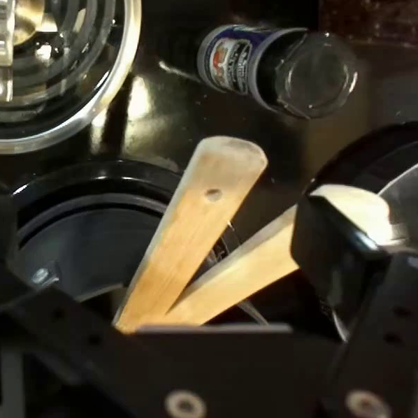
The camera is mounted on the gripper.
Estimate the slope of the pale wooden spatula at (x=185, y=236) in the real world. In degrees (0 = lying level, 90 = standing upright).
25°

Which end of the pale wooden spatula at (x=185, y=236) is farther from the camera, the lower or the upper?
the lower end

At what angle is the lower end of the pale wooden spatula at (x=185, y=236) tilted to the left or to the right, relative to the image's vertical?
to the left by 30°

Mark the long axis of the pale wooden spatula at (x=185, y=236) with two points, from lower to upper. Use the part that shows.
(x=128, y=334) and (x=243, y=138)

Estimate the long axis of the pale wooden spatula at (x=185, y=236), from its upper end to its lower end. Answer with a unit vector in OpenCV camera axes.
(-0.40, 0.68, 0.62)

